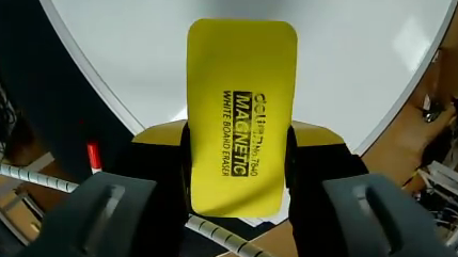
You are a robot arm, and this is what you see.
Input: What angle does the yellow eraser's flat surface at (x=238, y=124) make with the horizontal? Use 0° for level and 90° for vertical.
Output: 5°.
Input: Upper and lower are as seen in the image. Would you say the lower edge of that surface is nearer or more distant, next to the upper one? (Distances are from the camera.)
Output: More distant.
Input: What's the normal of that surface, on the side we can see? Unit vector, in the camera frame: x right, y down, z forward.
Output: (-0.03, 0.33, -0.94)
